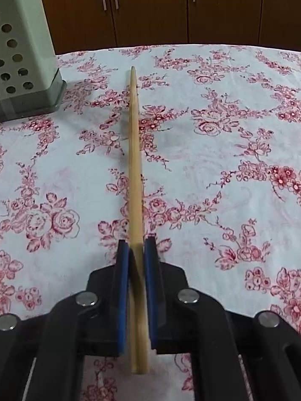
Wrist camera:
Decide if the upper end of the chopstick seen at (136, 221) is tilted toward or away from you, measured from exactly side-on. away from me
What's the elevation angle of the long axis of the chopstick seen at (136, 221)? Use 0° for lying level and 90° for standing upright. 0°
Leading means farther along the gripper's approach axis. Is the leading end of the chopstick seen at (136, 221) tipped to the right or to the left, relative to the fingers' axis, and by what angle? to the left by 1°
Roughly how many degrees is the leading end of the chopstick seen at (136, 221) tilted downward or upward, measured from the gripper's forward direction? upward by 36°
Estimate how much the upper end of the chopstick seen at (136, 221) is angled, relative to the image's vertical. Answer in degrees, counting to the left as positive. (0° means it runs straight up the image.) 1
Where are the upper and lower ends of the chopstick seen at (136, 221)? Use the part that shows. (132, 67) and (139, 374)
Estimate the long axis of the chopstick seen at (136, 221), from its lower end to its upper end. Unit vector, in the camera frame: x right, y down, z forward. [-0.05, -0.81, 0.59]
